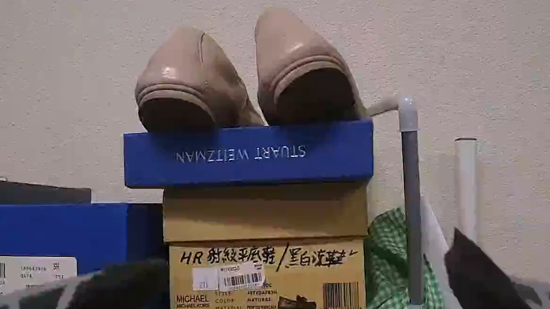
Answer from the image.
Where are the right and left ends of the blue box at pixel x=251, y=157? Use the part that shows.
x=373, y=150 and x=123, y=165
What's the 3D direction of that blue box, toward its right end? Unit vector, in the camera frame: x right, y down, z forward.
x=0.98, y=-0.06, z=-0.18
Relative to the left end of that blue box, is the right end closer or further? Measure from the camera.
Closer
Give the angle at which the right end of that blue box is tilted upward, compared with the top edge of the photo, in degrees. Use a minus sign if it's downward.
3
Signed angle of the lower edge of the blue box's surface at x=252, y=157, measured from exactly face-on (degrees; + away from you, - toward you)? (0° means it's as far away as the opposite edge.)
3
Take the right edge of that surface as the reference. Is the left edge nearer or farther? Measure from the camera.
Farther
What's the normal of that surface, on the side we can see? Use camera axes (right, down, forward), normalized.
x=-0.18, y=0.04, z=-0.98
